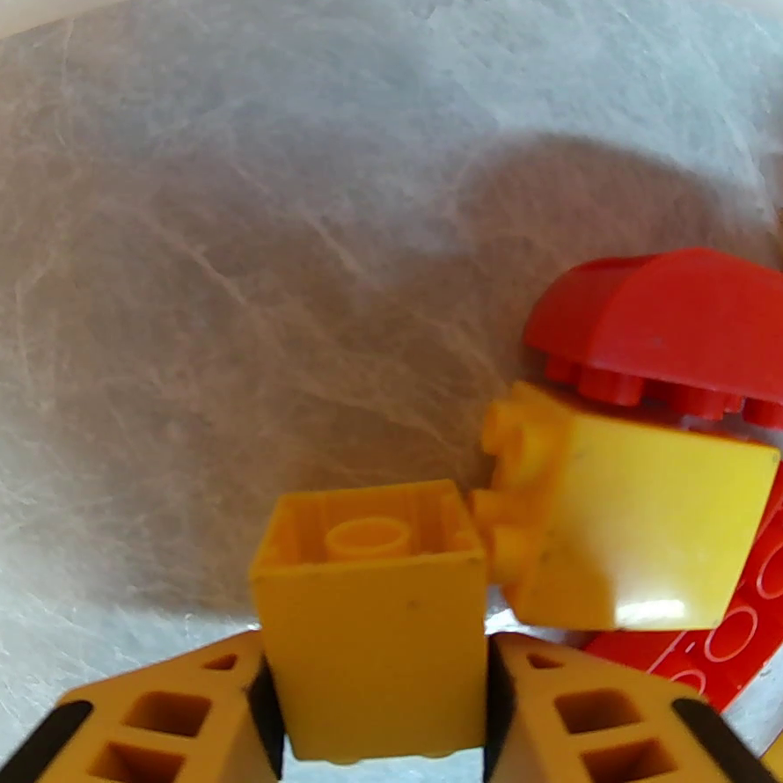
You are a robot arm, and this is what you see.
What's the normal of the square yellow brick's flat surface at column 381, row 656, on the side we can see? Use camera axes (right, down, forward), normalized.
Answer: x=0.04, y=0.13, z=-0.99
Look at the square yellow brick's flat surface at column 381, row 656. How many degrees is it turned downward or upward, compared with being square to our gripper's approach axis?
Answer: 23° upward.
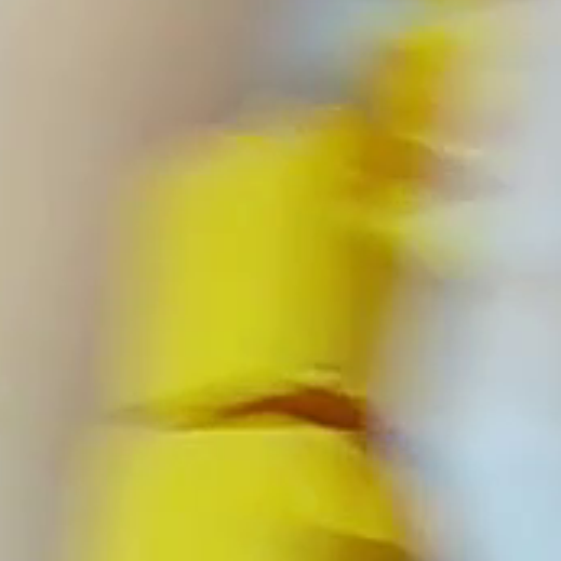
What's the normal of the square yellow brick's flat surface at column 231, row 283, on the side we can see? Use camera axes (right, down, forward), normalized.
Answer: x=-0.59, y=-0.37, z=-0.72
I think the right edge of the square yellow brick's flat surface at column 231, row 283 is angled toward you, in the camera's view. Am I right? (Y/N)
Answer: Y
